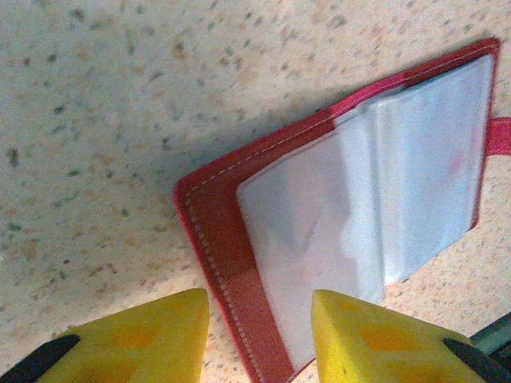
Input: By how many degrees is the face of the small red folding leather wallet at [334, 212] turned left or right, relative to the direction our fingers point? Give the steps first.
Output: Normal (right, down, forward): (0.44, 0.32, -0.84)
Fingers: (0.02, -0.46, 0.89)
Result: Right by 28°
